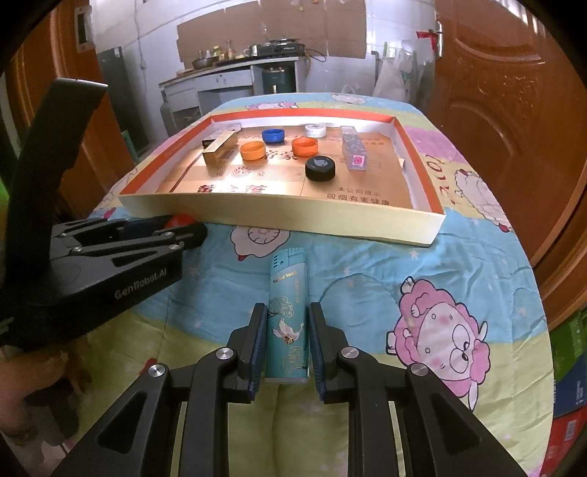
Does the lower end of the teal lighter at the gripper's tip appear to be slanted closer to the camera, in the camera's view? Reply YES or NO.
YES

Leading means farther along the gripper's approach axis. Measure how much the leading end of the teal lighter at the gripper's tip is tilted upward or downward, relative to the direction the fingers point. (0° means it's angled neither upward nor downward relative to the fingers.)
up by 36°

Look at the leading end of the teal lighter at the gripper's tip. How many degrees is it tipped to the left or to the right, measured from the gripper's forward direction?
right by 1°

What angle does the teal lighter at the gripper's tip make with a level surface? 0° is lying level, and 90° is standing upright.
1°

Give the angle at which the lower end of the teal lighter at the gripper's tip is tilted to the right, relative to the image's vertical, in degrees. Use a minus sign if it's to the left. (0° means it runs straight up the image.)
-2

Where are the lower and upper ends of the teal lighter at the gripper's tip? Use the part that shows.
(286, 383) and (289, 247)

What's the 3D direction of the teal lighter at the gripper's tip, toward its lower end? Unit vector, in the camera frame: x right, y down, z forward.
(-0.01, 0.74, -0.67)

